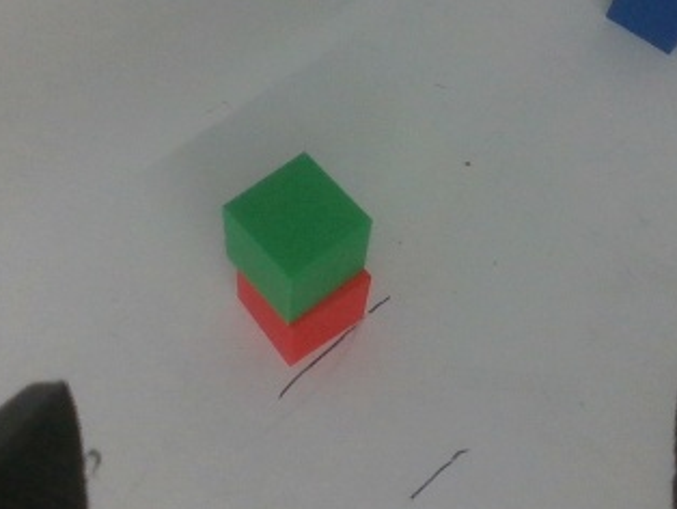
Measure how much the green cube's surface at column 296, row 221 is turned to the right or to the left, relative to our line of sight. 3° to the right
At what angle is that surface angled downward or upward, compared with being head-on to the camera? 22° upward
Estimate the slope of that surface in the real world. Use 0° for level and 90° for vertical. 10°
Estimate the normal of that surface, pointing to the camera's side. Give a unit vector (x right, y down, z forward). (0.09, -0.34, -0.94)
